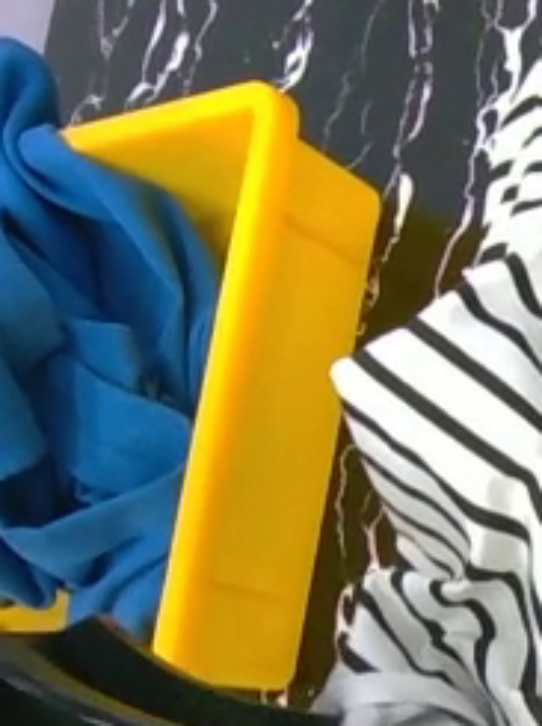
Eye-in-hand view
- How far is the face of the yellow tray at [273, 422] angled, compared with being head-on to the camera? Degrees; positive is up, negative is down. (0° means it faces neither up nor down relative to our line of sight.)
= -2
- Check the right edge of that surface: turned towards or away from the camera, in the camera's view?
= away from the camera
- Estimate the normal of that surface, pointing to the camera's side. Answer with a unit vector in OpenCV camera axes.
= x=0.72, y=0.00, z=-0.69
